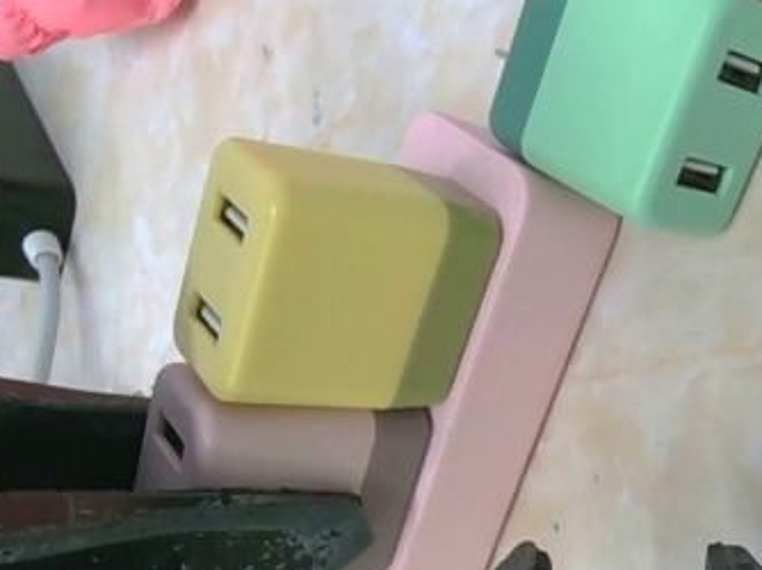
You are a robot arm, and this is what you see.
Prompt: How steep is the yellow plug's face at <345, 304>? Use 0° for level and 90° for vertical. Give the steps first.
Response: Normal (right, down, forward): [0.39, 0.42, -0.82]
Up: [-0.85, -0.07, -0.52]
Result: 87°

